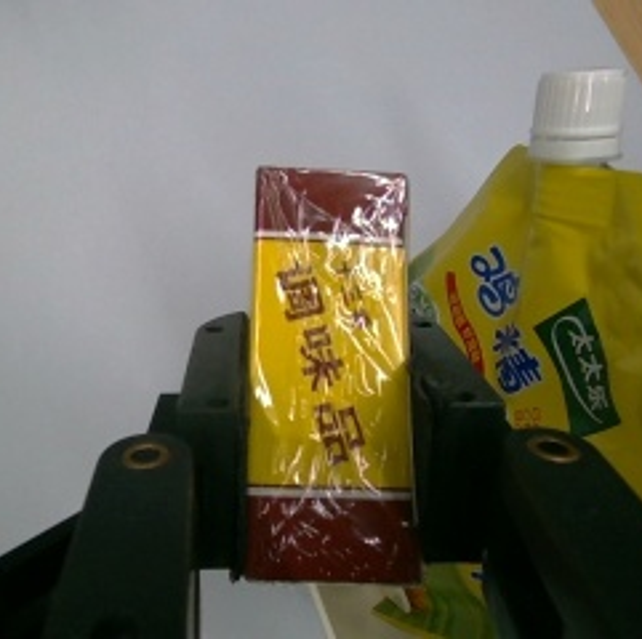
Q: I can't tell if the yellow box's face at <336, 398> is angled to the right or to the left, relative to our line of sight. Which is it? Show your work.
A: Normal (right, down, forward): x=0.12, y=-0.25, z=-0.96
Result: to the right
